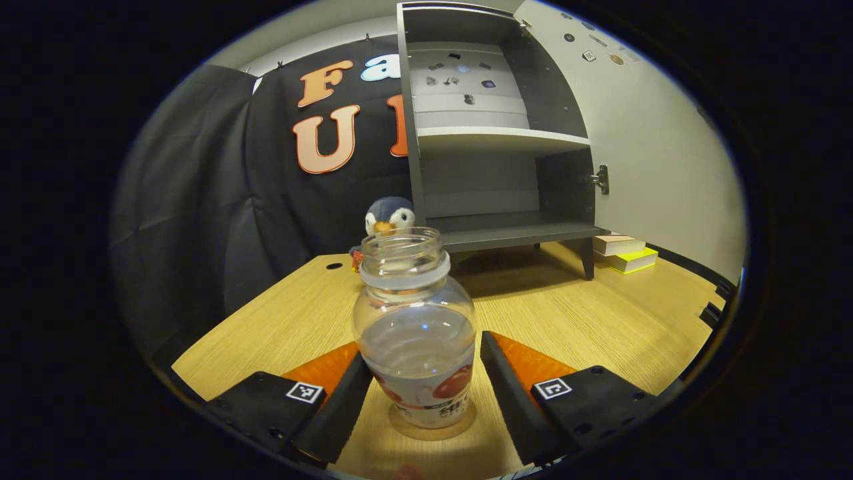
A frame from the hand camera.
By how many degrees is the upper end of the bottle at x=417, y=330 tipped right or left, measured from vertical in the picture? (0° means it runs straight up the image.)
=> Left by 12 deg
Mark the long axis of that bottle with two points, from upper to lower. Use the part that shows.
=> x=398, y=228 and x=440, y=427
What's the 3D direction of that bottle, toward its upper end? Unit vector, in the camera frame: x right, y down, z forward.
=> x=-0.14, y=-0.99, z=-0.02
